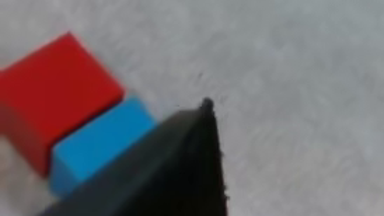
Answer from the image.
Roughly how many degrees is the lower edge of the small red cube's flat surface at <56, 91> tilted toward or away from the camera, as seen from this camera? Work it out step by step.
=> Normal (right, down, forward): x=0.12, y=-0.43, z=-0.89
Result: 27° toward the camera.
